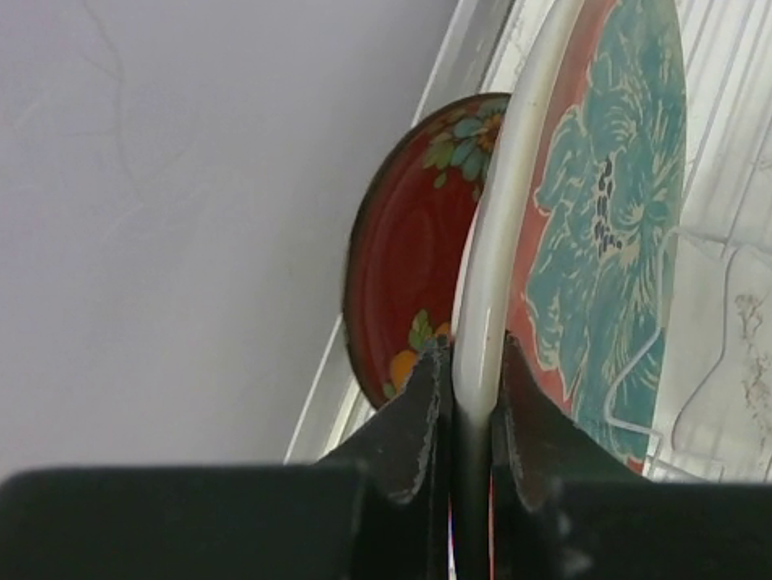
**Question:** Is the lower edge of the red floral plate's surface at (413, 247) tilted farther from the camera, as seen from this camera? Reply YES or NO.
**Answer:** YES

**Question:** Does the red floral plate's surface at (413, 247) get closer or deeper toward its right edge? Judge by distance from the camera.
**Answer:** Deeper.

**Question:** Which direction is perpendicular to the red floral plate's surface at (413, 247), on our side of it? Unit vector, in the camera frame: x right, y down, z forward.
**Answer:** (0.70, 0.23, -0.68)

